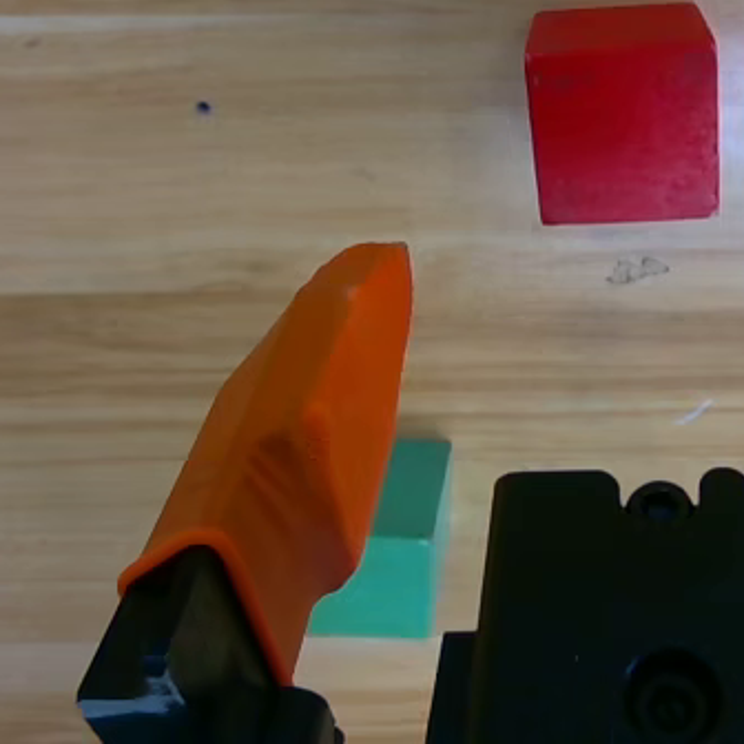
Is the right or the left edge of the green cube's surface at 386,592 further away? Left
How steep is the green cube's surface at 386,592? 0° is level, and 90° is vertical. 2°
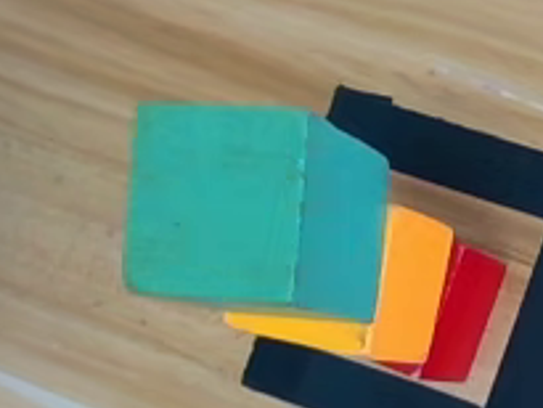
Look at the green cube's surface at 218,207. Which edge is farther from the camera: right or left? Left
